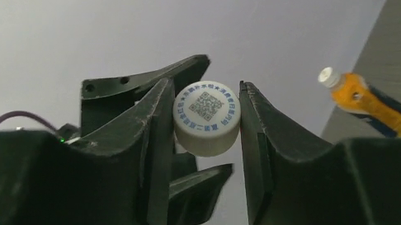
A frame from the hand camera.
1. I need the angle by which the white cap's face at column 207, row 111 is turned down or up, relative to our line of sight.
up by 35 degrees
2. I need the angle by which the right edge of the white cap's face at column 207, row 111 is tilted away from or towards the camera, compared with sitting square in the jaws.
away by 2 degrees
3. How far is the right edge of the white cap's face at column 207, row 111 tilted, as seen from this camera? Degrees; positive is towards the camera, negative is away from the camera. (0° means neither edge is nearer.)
-1
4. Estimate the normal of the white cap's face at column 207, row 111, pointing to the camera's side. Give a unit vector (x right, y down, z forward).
(0.00, -0.57, -0.82)
